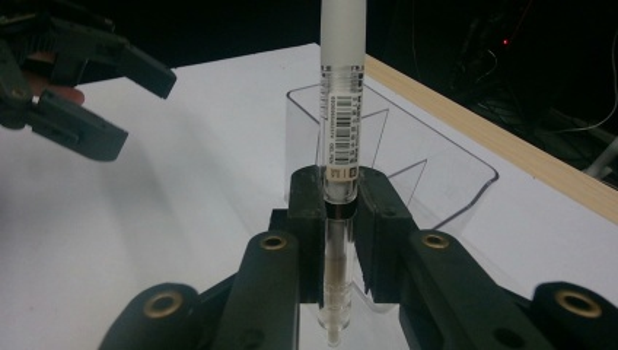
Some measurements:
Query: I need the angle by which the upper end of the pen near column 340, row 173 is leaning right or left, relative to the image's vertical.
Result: Right by 1 degree.
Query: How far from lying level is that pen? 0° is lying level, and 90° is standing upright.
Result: 70 degrees.
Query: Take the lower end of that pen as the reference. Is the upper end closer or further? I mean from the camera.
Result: Closer.
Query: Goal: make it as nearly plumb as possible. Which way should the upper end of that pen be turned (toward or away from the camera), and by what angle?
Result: Turn it toward the camera by 18 degrees.
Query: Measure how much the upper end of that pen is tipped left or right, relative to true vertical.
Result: Left by 10 degrees.
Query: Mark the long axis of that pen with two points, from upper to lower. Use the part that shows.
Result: column 344, row 0 and column 336, row 346
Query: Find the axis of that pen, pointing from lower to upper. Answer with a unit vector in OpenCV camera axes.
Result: x=-0.02, y=-0.93, z=-0.38
